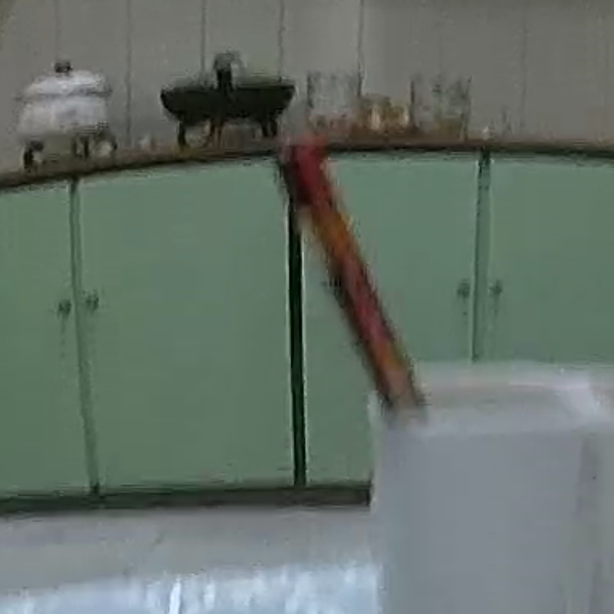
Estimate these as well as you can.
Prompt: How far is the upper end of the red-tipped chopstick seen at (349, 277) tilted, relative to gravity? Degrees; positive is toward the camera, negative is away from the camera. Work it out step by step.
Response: Ends: upper (291, 143); lower (408, 412)
Axis, lower to upper (right, down, forward): (-0.37, -0.78, -0.50)
Up: (-0.03, -0.99, -0.14)
Result: 25

